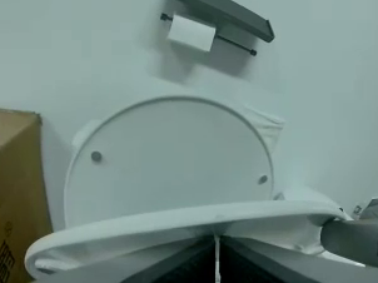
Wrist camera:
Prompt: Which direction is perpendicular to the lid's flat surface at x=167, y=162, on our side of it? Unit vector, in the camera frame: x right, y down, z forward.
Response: [0.22, 0.27, -0.94]

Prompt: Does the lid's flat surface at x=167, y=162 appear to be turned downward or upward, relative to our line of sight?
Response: Down.

